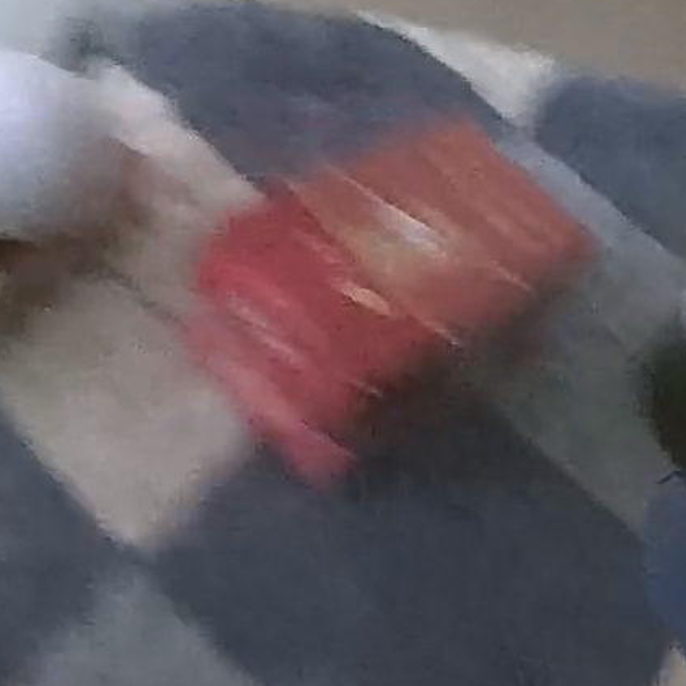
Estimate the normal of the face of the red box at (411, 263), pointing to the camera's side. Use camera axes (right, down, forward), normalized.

[0.23, -0.59, -0.77]

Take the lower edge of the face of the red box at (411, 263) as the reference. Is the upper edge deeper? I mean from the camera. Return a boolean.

True

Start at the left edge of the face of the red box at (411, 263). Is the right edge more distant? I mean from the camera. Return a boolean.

True

